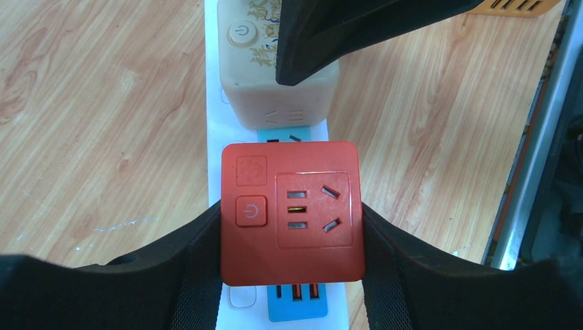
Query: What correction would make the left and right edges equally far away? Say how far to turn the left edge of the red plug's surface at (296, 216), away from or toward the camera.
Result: turn it 2 degrees away from the camera
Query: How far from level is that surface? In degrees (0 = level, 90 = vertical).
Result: 4 degrees
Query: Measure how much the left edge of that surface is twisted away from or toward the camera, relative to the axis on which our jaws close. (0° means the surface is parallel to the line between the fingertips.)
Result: 2 degrees toward the camera
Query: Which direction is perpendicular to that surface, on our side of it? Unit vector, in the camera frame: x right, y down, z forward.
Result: (0.02, -0.15, -0.99)
